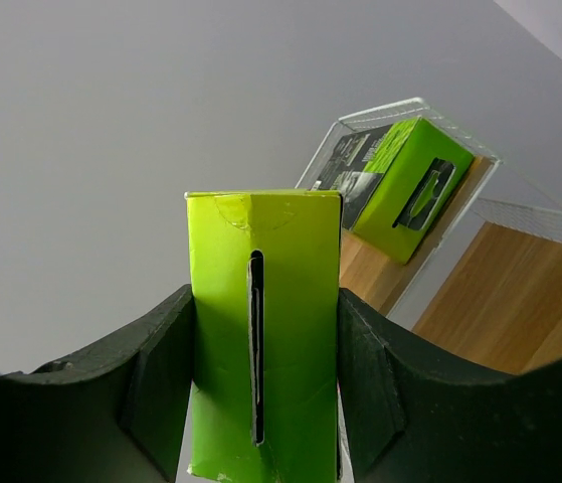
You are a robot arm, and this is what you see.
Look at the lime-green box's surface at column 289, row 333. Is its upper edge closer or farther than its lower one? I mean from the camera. closer
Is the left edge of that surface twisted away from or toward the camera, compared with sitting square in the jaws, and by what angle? 7 degrees toward the camera
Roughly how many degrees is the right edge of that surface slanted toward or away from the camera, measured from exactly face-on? 11 degrees away from the camera
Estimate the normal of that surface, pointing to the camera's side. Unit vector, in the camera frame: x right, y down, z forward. [0.16, 0.10, -0.98]
